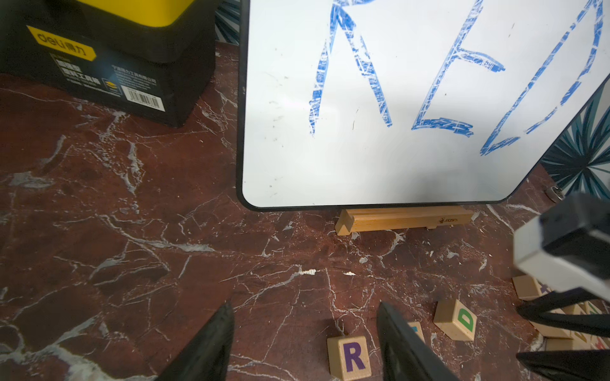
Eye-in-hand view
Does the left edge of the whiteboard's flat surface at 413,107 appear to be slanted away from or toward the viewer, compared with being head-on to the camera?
toward
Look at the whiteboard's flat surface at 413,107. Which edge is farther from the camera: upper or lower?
lower
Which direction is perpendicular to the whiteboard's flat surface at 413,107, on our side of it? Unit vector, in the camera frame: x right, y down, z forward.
x=0.28, y=0.58, z=-0.77
